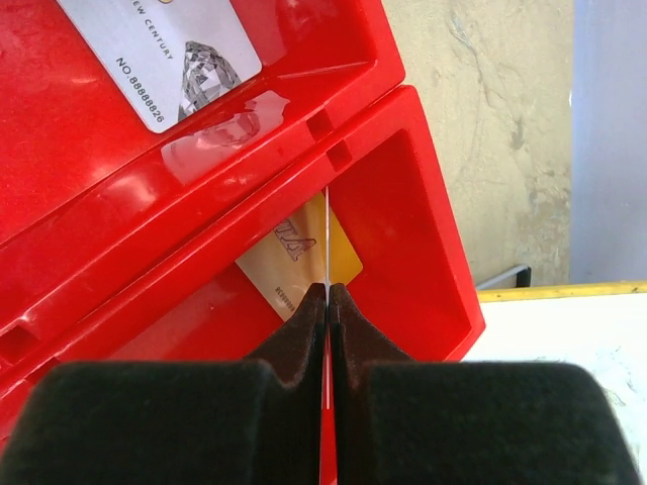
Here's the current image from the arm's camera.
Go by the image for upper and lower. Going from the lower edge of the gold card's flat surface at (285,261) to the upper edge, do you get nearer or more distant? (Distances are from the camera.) Nearer.
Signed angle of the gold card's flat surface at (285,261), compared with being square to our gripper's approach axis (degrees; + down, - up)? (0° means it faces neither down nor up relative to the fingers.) -30
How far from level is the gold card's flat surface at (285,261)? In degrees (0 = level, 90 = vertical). 6°.
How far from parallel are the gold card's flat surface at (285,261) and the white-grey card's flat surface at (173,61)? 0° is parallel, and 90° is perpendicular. 4°.
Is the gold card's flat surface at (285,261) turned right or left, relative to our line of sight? Right.
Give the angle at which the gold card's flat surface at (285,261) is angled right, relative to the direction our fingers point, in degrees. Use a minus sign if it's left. 32
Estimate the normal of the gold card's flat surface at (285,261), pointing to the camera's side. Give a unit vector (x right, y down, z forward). [0.46, 0.31, -0.83]
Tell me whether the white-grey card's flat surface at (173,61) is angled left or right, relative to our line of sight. Right.
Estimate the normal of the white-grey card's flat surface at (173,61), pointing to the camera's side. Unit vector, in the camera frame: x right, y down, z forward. [0.51, 0.26, -0.82]
